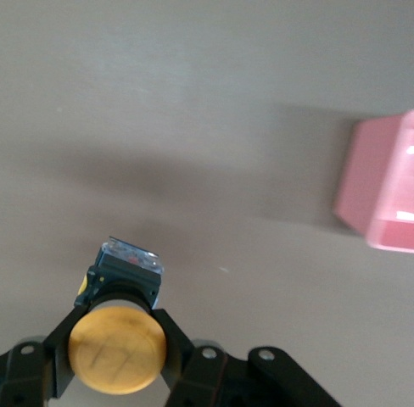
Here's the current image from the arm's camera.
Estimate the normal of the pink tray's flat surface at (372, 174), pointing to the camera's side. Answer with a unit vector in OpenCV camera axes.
(-0.99, -0.13, -0.10)

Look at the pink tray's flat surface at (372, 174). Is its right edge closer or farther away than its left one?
Closer

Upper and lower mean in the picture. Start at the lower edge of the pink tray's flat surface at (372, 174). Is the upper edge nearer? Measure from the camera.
Nope

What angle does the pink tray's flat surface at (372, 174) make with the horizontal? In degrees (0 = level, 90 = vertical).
84°

